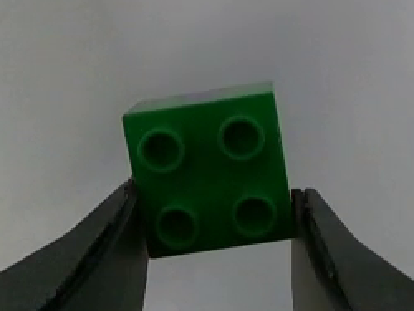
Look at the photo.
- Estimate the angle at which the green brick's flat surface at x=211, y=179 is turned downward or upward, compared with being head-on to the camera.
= 11° downward
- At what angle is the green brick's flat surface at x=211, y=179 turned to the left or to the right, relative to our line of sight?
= 4° to the left
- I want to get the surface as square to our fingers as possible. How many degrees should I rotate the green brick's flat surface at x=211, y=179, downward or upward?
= turn it 44° downward
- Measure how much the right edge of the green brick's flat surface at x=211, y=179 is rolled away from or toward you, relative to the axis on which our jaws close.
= 1° toward me
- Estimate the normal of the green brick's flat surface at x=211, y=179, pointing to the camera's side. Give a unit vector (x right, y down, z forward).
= [-0.08, 0.16, -0.98]
